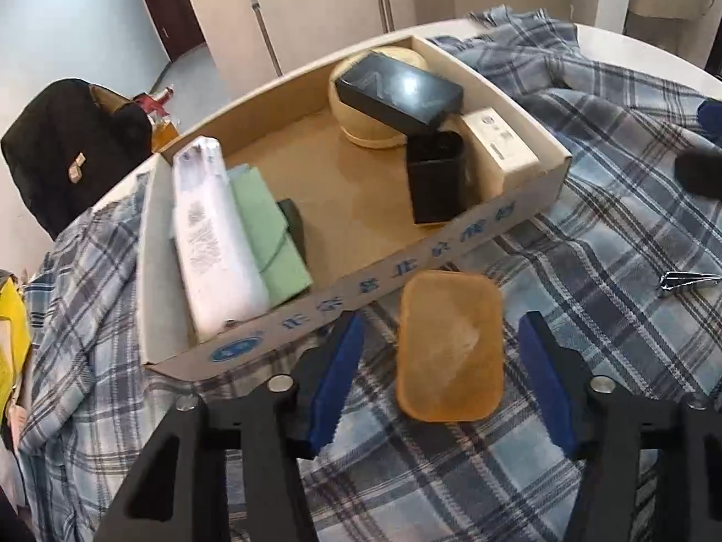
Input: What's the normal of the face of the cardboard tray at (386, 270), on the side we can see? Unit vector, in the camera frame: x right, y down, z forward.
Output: [0.39, 0.79, -0.47]
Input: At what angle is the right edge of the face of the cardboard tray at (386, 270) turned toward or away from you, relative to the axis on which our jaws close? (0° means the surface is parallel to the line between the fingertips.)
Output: away from me by 30°
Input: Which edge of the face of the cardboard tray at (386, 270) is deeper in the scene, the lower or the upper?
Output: the lower edge
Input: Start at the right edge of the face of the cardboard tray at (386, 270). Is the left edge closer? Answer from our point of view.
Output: yes
